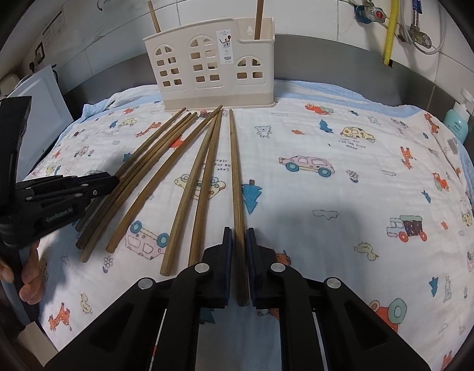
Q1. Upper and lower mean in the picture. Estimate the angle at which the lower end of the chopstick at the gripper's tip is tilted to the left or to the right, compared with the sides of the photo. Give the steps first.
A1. Ends: lower 243,306; upper 232,109
Result: right by 3°

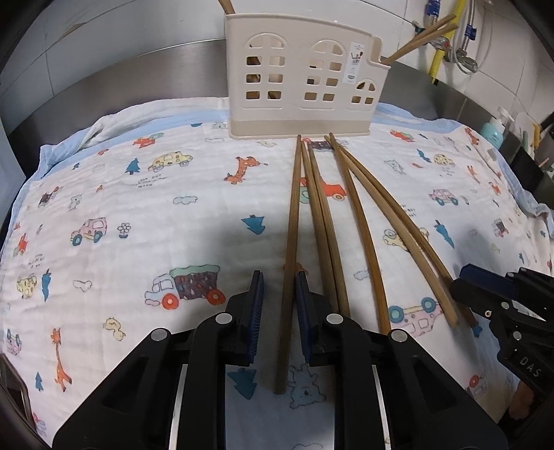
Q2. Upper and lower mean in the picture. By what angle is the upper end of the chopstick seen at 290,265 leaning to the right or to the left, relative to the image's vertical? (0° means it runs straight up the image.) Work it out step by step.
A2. Ends: upper 298,134; lower 279,394
Result: right by 4°

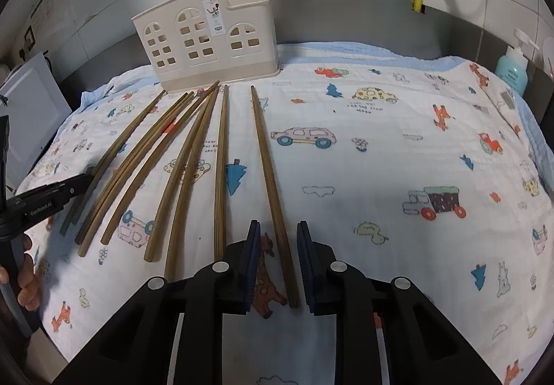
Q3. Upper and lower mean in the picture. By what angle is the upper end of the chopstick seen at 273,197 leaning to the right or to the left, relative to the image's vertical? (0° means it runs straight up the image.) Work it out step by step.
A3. Ends: upper 252,85; lower 296,307
Result: left by 11°

